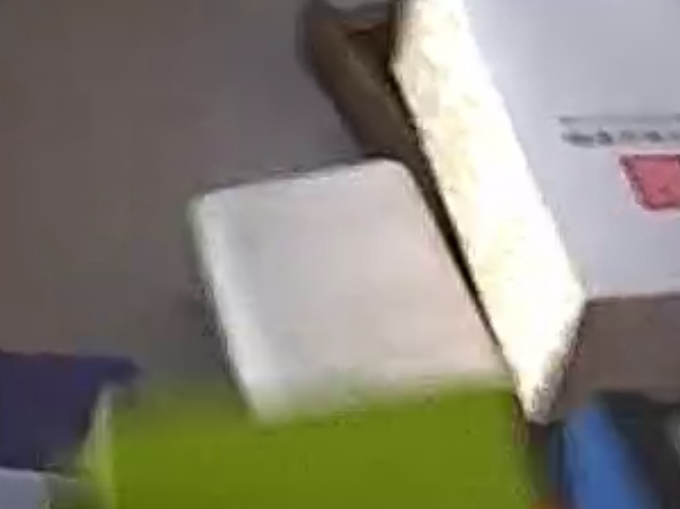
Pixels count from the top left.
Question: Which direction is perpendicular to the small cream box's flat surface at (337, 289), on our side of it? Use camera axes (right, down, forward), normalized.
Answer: x=-0.01, y=-0.62, z=-0.79

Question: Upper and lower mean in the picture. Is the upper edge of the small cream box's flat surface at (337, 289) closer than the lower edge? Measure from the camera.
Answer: no

